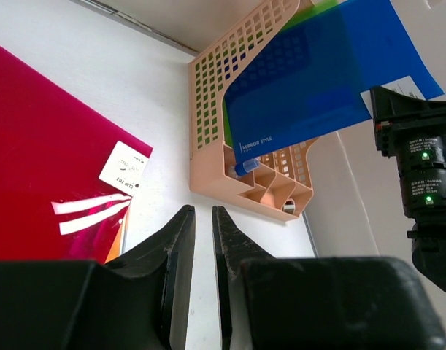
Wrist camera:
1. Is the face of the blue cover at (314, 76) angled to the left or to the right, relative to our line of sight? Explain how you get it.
Normal (right, down, forward): x=-0.45, y=-0.30, z=-0.84
Result: left
